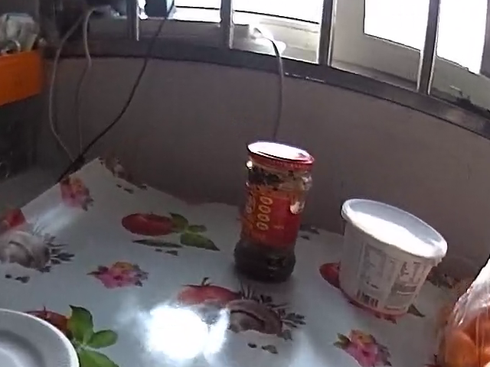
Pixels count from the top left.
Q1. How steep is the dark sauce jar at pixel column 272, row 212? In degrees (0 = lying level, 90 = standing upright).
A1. 89 deg

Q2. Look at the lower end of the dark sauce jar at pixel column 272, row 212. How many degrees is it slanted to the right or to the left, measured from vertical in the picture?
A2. 9 deg to the left

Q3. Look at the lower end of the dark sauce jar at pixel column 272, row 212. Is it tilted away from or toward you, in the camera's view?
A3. away from me

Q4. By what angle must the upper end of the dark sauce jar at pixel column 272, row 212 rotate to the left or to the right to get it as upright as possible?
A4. 0 deg

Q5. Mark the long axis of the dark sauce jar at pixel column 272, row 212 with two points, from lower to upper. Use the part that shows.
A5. column 260, row 281 and column 282, row 143

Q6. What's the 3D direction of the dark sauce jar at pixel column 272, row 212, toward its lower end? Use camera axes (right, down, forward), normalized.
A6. [-0.14, 0.95, 0.29]

